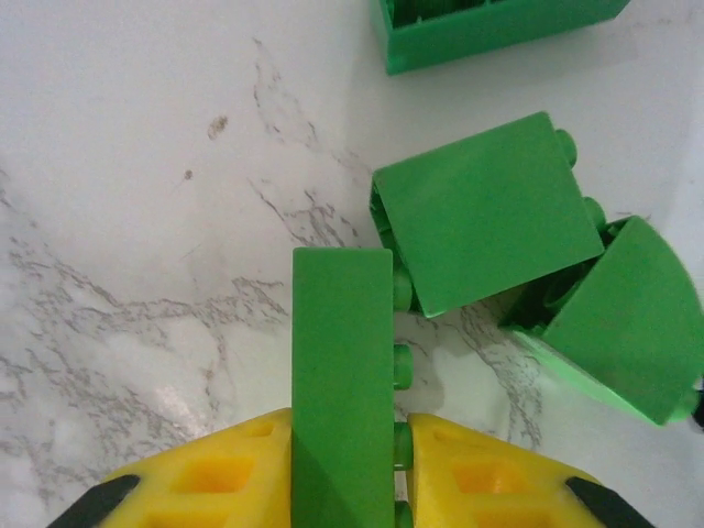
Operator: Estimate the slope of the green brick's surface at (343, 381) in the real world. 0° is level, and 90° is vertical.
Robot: 5 deg
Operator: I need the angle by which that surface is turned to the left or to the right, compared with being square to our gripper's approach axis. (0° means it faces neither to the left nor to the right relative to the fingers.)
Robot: to the right by 4 deg
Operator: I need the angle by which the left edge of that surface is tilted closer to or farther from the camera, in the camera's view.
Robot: closer to the camera by 2 deg
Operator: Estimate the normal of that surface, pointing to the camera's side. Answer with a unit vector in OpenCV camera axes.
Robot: x=0.04, y=-0.12, z=-0.99
